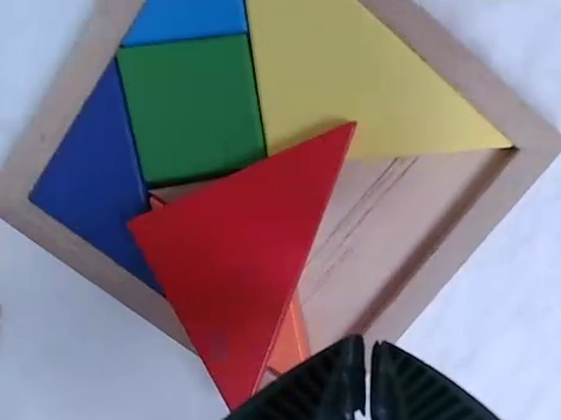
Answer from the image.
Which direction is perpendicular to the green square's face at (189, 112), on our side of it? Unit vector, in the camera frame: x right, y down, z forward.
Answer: [-0.19, 0.12, -0.97]
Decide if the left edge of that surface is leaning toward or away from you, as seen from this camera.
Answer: Away from me.
